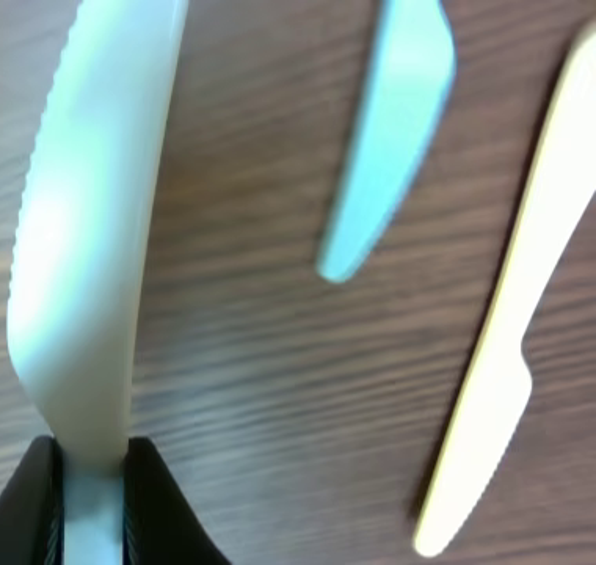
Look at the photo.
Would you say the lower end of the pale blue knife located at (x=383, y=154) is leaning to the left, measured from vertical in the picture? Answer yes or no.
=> yes
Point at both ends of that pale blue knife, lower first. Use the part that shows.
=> (x=338, y=283) and (x=437, y=0)
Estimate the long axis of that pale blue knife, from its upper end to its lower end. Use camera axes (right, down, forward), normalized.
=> (-0.28, 0.92, 0.27)
